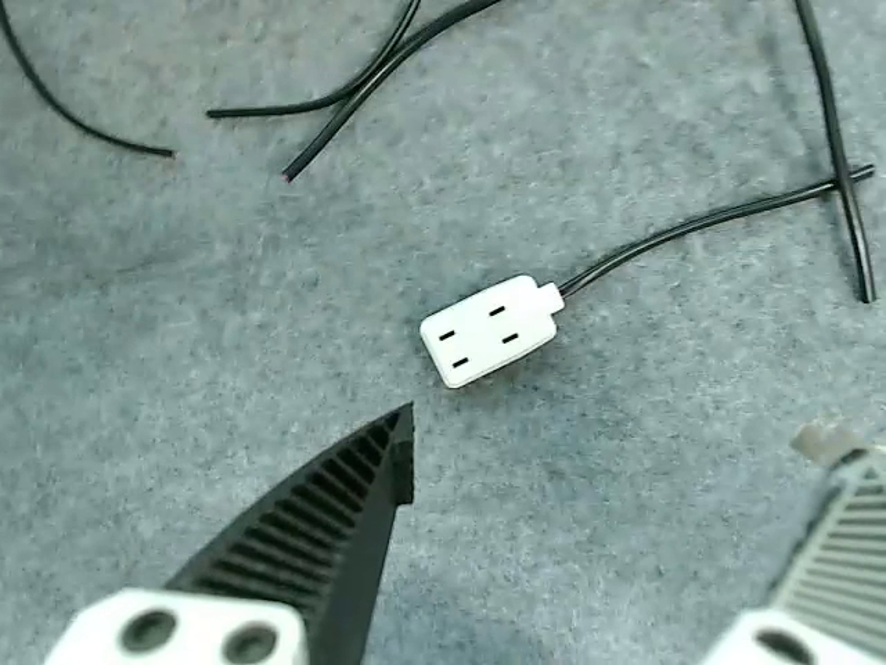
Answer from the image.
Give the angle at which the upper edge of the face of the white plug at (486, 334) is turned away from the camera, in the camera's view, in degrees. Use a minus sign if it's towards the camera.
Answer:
-1
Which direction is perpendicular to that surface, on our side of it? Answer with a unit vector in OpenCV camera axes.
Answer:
[-0.05, 0.01, -1.00]
